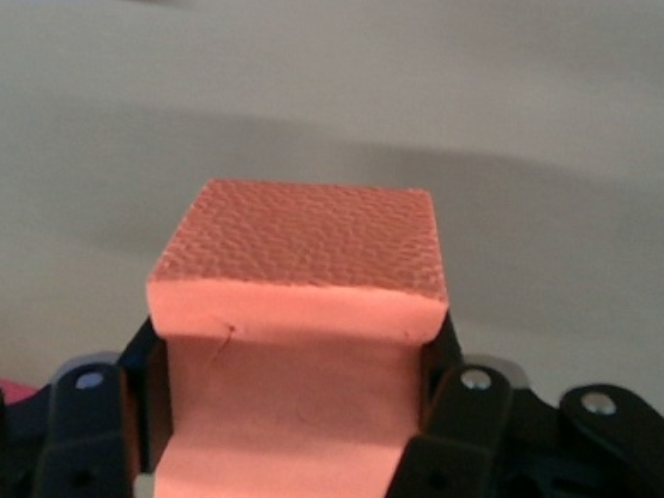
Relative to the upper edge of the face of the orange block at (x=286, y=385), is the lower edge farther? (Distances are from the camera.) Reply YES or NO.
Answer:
YES
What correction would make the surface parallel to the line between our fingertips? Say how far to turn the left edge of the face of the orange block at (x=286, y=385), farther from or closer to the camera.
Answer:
turn it closer to the camera by 1°
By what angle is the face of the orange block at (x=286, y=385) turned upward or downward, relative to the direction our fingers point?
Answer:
down by 5°
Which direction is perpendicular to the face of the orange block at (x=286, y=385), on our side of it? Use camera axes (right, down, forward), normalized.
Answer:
x=-0.04, y=0.39, z=-0.92
